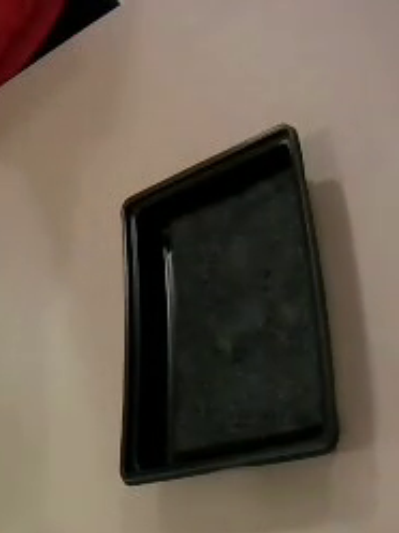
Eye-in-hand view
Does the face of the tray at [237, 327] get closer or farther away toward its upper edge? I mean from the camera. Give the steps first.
Normal (right, down, forward): (-0.60, -0.40, -0.69)
Result: farther away
